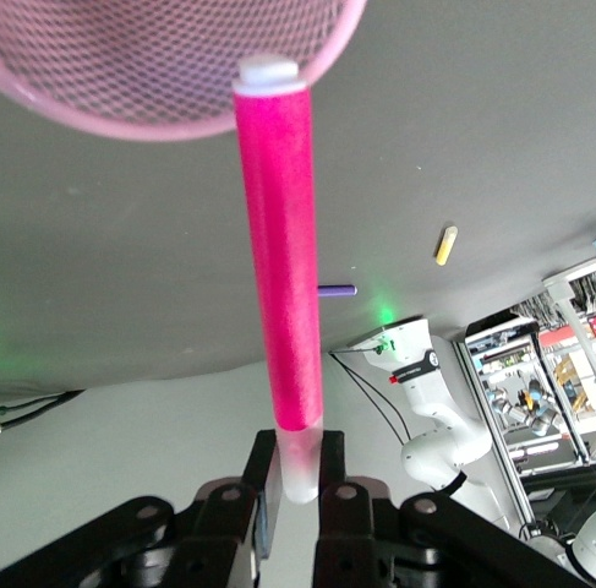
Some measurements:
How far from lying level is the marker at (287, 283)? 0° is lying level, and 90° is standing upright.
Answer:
33 degrees.
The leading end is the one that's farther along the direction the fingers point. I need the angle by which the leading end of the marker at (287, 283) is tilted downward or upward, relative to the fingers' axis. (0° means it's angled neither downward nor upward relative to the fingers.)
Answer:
54 degrees downward.
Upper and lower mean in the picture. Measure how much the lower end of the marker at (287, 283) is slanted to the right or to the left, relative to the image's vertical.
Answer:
5 degrees to the right.
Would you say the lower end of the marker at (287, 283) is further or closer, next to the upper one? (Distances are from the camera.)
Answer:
Further.
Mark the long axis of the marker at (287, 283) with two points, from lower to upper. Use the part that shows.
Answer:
(305, 502) and (269, 55)
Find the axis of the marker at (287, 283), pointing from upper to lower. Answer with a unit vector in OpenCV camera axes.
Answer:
[0.05, 0.77, 0.64]
